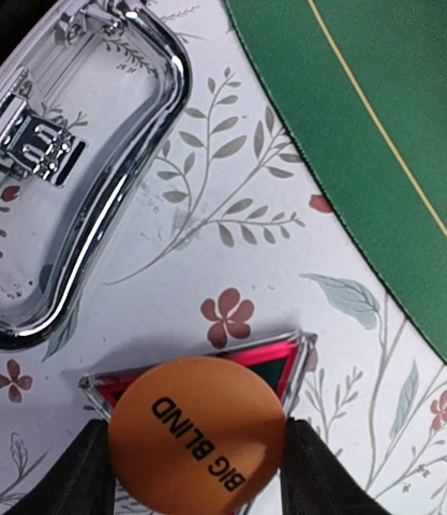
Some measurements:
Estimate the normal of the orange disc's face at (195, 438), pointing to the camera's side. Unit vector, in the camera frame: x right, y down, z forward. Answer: [0.12, -0.24, -0.97]
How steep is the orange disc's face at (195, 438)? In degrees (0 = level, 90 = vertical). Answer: 9 degrees
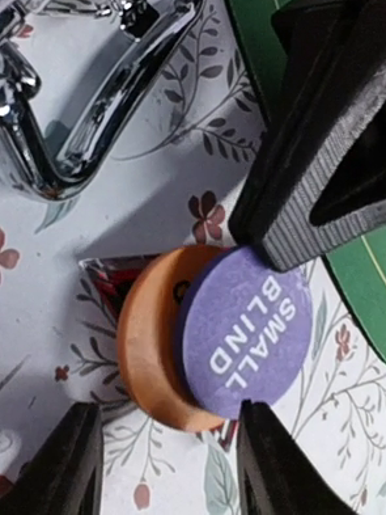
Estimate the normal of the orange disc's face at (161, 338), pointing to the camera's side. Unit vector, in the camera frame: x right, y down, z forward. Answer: [0.63, -0.04, -0.78]
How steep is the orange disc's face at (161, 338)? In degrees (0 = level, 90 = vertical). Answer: 5 degrees
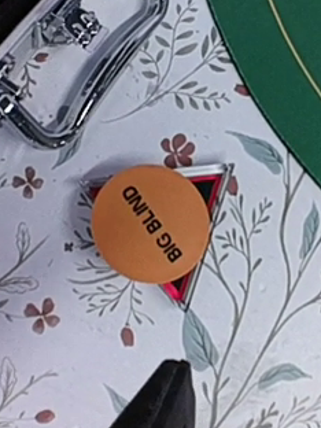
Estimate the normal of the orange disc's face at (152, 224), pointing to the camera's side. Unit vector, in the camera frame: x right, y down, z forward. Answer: [0.19, -0.15, -0.97]
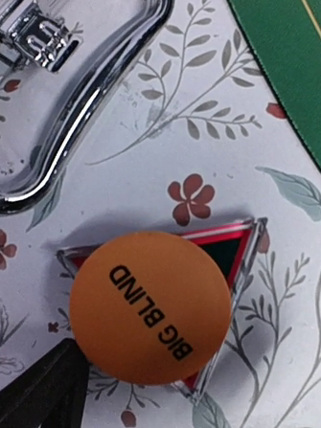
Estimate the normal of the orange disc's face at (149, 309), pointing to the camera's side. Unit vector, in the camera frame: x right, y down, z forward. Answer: [0.08, -0.03, -1.00]
